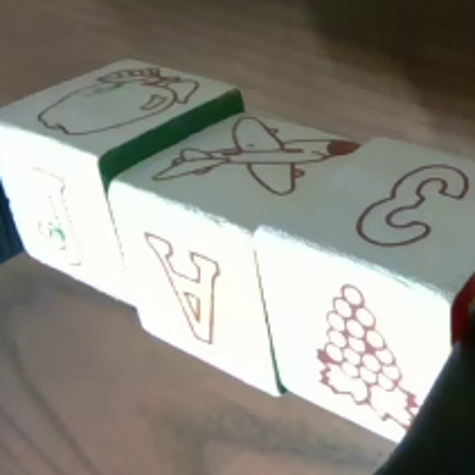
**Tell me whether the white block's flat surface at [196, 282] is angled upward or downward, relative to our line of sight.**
Downward.

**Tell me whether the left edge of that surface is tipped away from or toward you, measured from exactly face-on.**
Away from me.

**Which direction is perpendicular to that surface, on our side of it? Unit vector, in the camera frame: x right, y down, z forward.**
x=-0.69, y=0.47, z=-0.55

